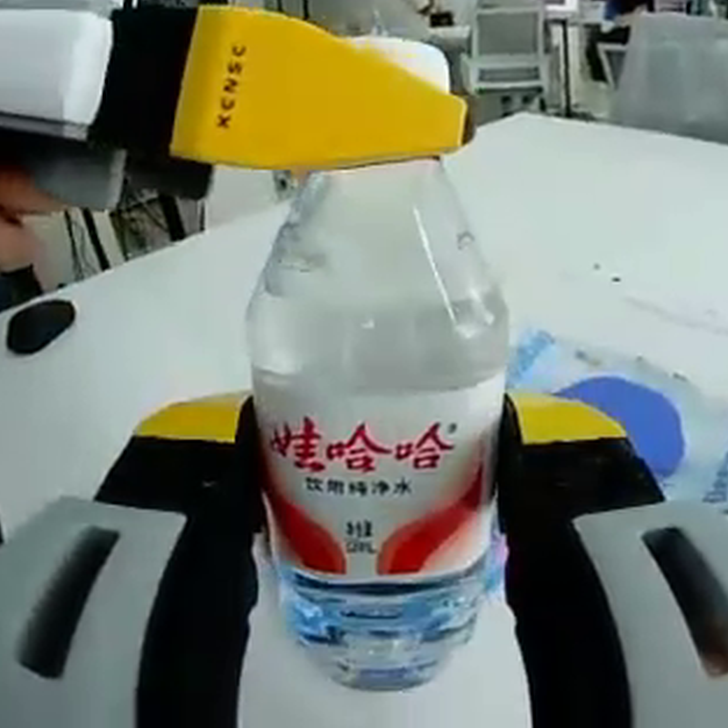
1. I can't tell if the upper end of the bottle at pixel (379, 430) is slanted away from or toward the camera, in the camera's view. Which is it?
toward the camera
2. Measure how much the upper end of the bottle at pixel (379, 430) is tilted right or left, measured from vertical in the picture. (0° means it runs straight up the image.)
2 degrees left
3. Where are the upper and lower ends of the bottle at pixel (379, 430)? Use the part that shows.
(369, 160) and (387, 689)
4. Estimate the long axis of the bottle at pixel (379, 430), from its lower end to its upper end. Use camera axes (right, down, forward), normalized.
x=-0.04, y=-0.96, z=-0.27
